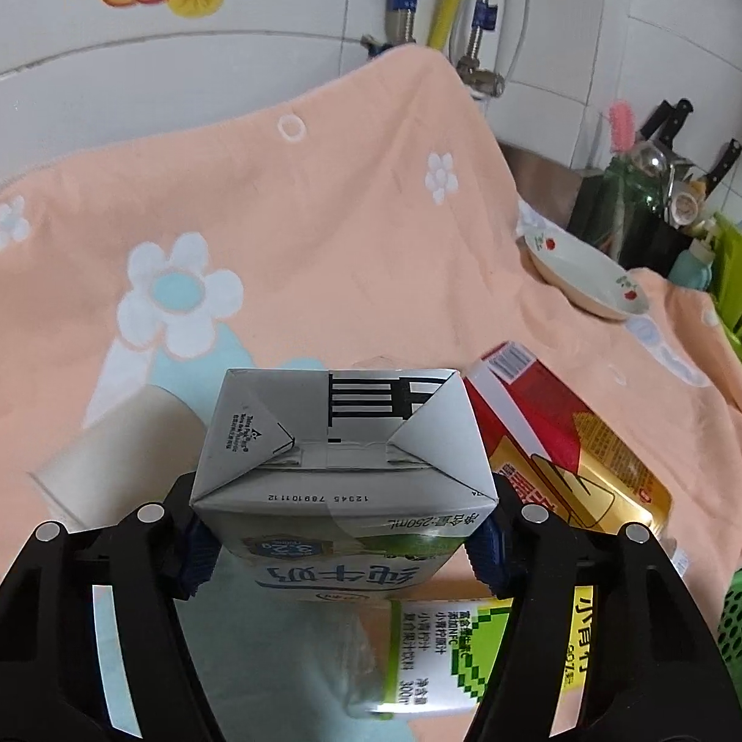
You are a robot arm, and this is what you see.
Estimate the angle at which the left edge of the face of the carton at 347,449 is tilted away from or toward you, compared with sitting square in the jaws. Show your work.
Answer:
Normal (right, down, forward): (0.07, -0.68, -0.73)
Line between the fingertips: (1.00, 0.00, 0.09)
Result: 0°
